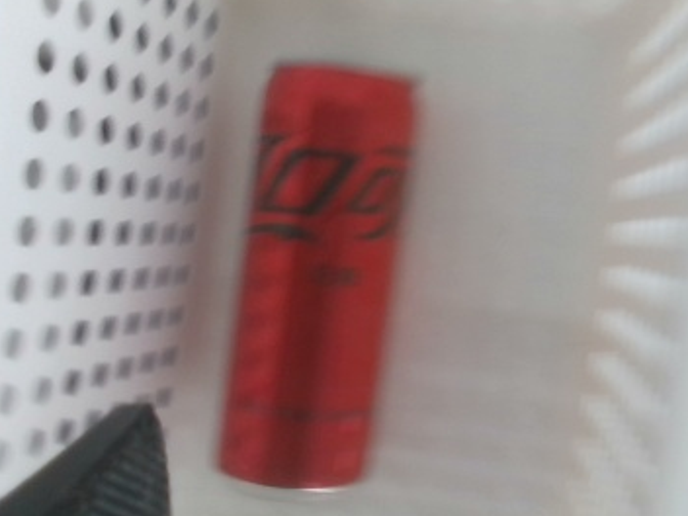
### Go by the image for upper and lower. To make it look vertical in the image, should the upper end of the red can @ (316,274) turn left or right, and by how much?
Turn it 7° left.

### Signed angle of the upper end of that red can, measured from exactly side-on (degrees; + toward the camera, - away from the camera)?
4

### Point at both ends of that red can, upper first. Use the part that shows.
(343,68) and (288,488)

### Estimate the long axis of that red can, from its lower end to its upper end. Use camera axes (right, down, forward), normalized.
[0.13, -0.99, -0.05]

